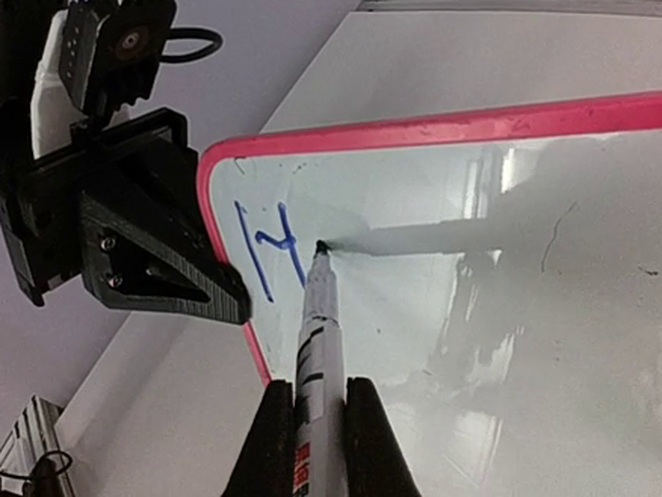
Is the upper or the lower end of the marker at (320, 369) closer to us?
lower
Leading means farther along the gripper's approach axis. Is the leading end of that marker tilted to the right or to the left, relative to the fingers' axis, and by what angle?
0°
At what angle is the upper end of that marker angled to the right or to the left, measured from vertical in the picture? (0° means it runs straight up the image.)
0°
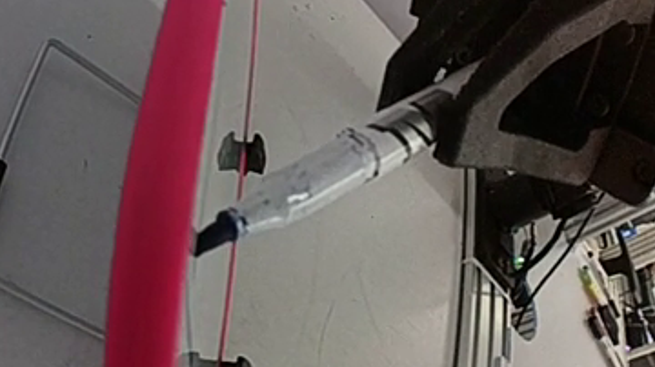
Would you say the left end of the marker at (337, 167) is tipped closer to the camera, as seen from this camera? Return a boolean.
true
